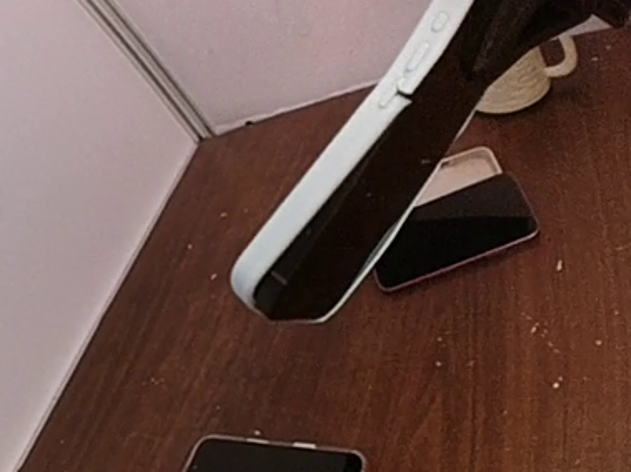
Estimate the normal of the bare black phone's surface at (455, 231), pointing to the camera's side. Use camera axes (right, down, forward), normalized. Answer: [-0.41, -0.67, -0.62]
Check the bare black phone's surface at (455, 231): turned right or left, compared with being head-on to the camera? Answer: Left
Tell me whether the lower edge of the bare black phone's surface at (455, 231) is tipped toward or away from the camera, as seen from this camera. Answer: Toward the camera
